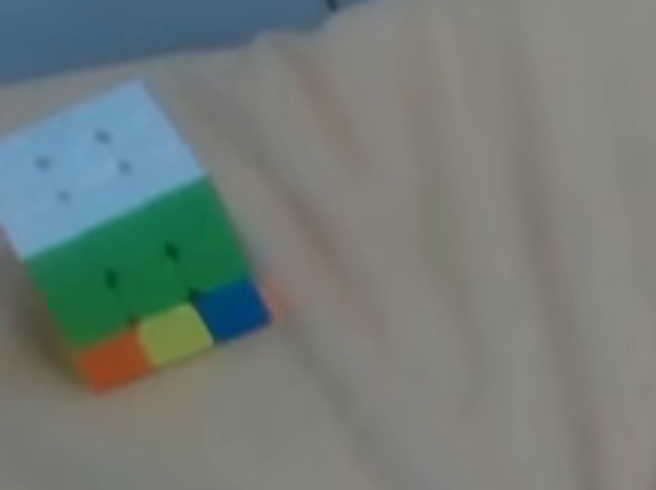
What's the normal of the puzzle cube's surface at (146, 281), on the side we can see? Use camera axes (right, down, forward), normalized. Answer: [0.28, 0.50, -0.82]
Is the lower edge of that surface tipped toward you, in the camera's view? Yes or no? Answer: no
